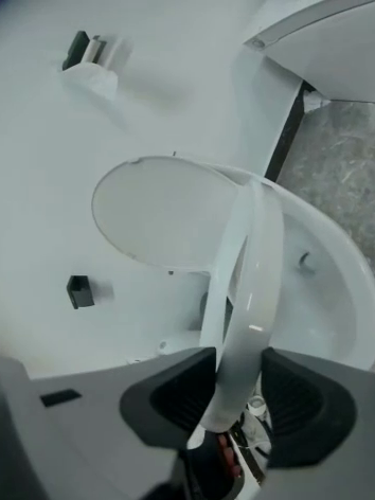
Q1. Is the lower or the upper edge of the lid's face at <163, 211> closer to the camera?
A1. The upper edge

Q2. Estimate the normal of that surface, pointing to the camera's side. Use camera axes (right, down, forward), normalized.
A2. [-0.06, 0.48, -0.87]

